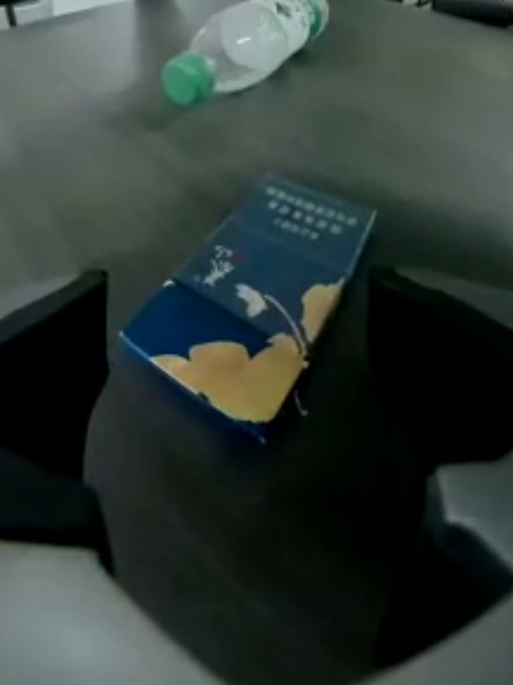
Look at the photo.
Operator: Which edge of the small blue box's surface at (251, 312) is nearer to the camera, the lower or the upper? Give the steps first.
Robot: Normal (right, down, forward): (0.02, -0.45, -0.89)
Result: lower
